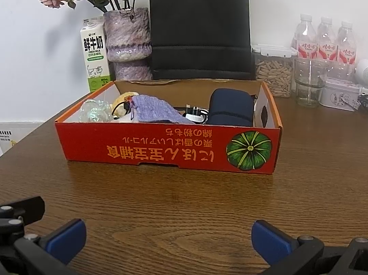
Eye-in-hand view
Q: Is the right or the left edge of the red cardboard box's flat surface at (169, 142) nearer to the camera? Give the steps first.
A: Normal (right, down, forward): [-0.18, 0.50, -0.85]
Result: Right.
